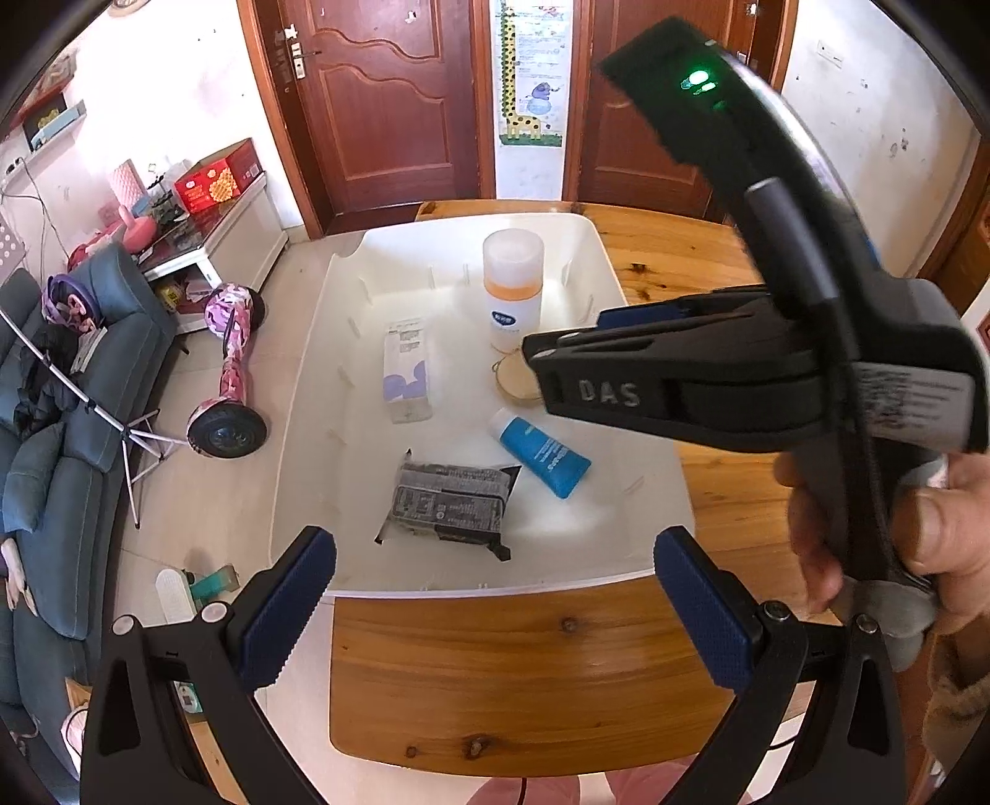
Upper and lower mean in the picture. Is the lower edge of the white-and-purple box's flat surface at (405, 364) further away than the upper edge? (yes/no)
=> No
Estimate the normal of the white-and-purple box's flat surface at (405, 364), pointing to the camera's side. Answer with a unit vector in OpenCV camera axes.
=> x=0.01, y=-0.51, z=-0.86
